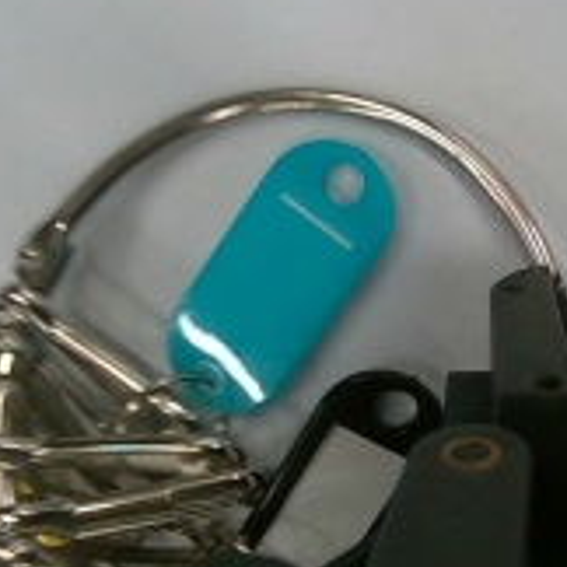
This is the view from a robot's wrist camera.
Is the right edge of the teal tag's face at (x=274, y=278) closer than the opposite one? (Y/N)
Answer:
Y
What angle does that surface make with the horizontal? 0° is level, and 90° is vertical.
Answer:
8°
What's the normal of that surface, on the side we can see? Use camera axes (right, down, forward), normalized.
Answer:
(-0.24, 0.05, -0.97)
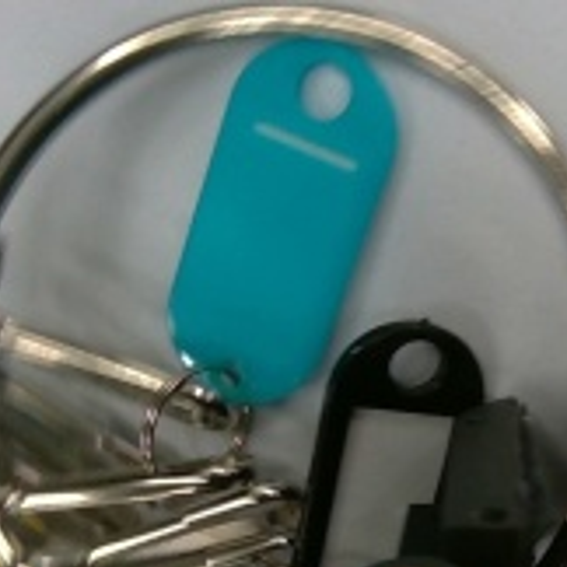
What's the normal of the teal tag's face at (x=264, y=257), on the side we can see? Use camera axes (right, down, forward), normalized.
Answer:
(-0.30, 0.09, -0.95)
